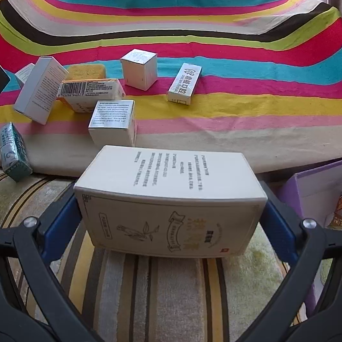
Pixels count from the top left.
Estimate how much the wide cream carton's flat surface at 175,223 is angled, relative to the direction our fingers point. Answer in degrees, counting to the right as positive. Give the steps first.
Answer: Normal (right, down, forward): (-0.04, 0.53, -0.85)
Fingers: (0.00, -0.48, 0.88)
Result: -3
